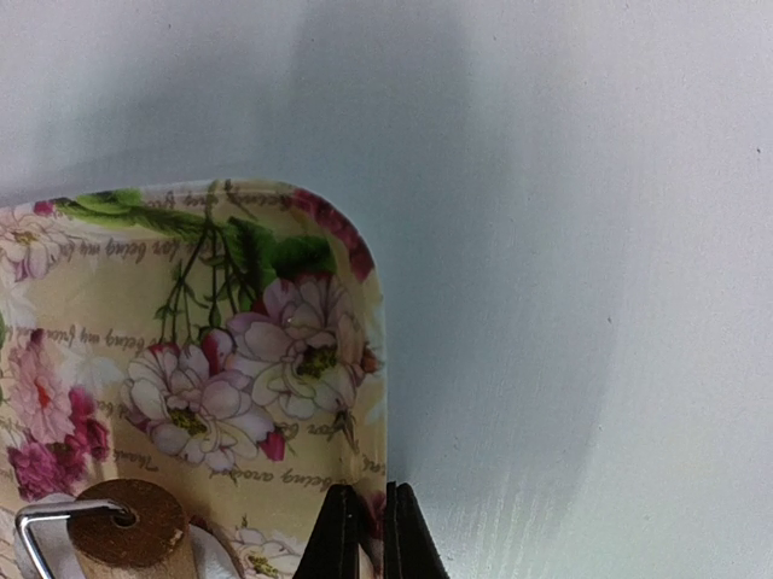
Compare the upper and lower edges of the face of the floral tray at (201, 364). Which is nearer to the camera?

upper

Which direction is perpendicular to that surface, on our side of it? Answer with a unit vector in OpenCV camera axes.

[0.00, 0.12, -0.99]

